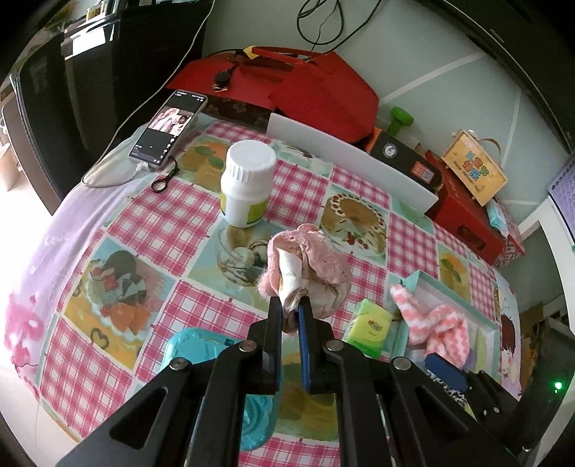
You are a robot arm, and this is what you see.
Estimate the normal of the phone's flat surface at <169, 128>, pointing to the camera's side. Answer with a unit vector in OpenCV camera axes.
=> x=0.24, y=-0.17, z=-0.95
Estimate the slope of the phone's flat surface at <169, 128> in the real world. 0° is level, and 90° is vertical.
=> 22 deg
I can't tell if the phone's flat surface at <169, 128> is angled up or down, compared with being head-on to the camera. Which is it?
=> up
